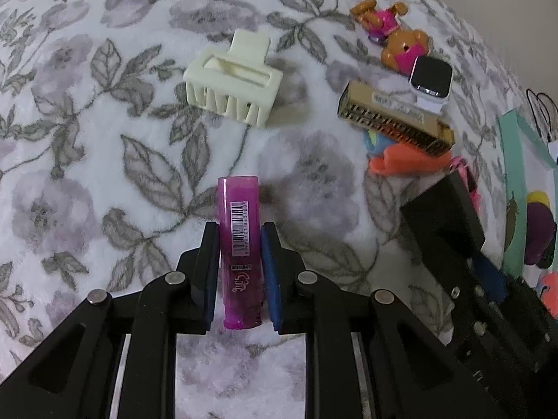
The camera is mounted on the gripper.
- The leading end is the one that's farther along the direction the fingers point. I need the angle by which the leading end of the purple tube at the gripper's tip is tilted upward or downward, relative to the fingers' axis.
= 68° up
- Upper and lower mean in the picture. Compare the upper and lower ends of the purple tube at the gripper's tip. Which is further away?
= lower
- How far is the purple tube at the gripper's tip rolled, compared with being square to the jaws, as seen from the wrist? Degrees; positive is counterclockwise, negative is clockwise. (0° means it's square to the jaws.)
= 4
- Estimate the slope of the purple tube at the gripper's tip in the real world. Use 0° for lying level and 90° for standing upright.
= 10°
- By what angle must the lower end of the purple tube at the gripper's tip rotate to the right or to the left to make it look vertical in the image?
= turn it 4° left
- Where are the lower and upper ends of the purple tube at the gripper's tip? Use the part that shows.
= 245,329 and 235,176
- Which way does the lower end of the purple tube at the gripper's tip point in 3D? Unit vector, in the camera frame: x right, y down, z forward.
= [0.07, 1.00, 0.07]
